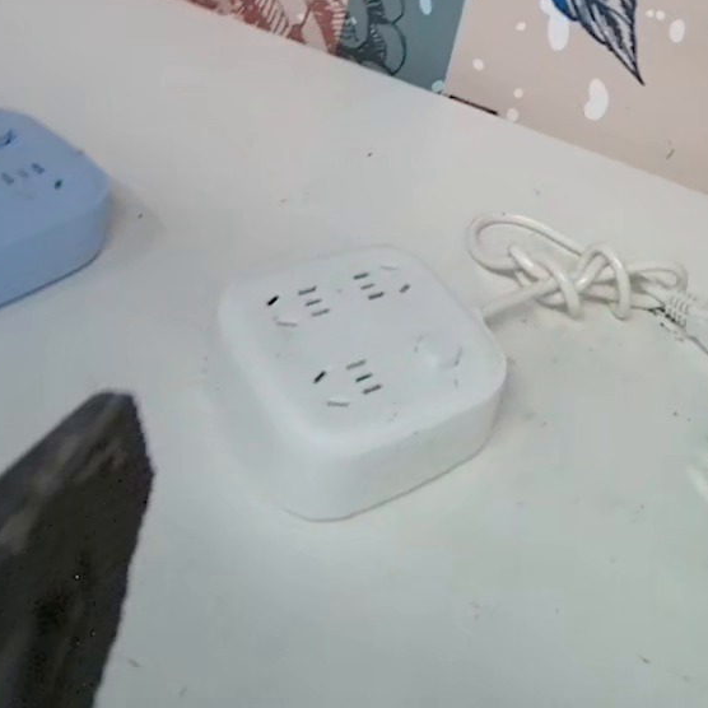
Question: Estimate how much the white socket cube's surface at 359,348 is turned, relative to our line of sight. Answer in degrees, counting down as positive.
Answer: -49

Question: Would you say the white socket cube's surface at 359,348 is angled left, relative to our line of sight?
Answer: No.

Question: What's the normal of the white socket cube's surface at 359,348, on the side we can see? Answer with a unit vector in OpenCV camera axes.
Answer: x=0.16, y=-0.75, z=-0.65

